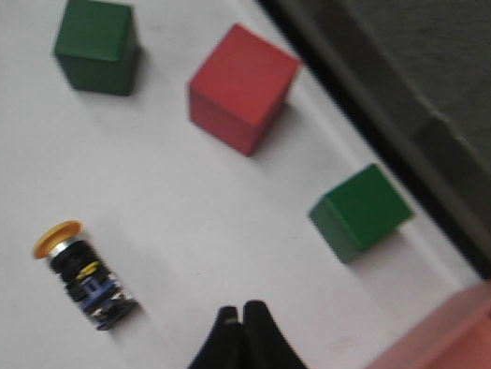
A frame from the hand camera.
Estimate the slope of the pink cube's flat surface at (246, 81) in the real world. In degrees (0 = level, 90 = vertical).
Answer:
1°
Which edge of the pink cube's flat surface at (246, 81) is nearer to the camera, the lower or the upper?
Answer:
The lower edge
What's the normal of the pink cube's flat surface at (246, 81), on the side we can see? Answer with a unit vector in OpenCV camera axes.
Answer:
[0.08, -0.28, -0.96]
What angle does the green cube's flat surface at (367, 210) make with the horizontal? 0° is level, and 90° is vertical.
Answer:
3°
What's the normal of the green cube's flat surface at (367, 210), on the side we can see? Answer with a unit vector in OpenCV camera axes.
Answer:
[0.04, -0.29, -0.95]
